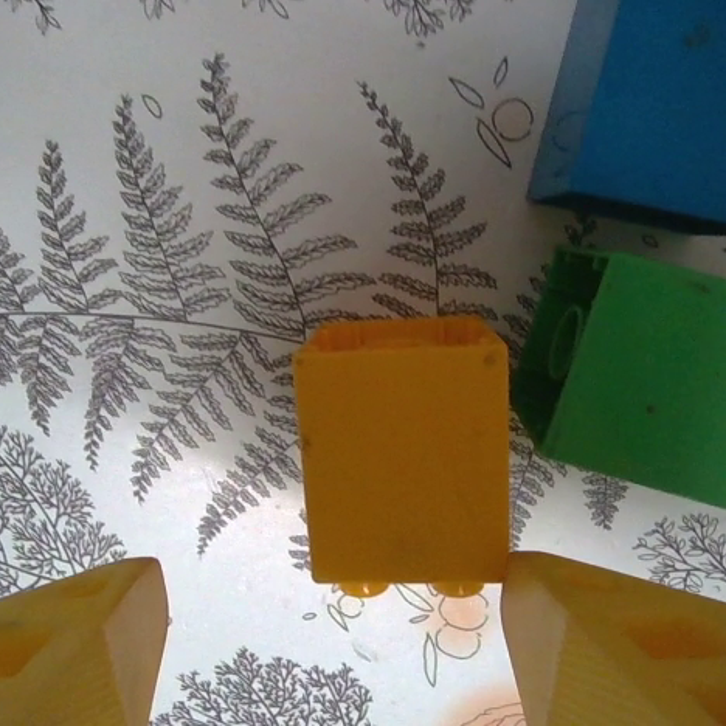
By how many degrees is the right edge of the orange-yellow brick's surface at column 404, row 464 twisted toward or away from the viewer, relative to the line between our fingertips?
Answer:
9 degrees toward the viewer
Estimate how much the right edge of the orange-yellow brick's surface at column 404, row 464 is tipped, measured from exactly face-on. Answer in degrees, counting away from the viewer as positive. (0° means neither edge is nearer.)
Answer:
-2
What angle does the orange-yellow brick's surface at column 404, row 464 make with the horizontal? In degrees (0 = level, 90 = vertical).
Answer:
2 degrees
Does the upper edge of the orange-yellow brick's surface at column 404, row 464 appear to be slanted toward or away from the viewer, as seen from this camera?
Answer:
Toward the viewer
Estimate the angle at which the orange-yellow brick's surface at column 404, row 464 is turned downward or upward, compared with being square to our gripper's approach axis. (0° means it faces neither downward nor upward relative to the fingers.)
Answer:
14 degrees upward
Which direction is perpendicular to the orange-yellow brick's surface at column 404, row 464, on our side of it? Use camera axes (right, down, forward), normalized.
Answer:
x=-0.09, y=0.21, z=-0.97
